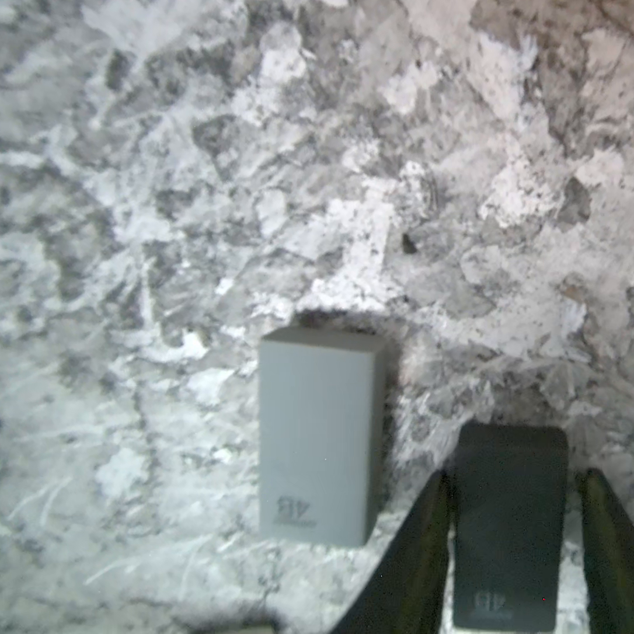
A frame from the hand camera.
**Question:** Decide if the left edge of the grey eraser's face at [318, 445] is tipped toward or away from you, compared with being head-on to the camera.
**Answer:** Away from me.

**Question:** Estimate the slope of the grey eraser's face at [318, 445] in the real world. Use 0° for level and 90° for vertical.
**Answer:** 1 degree.

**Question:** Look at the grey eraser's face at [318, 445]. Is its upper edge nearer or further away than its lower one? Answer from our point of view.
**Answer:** Nearer.

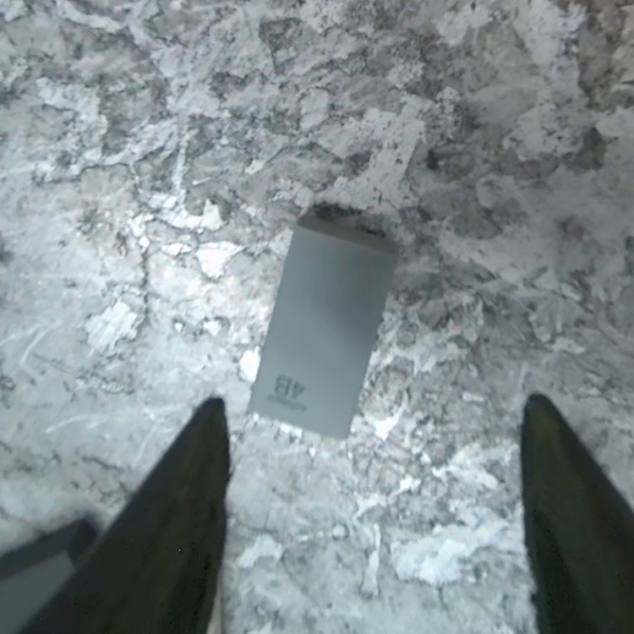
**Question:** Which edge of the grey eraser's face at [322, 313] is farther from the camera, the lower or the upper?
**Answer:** The lower edge.

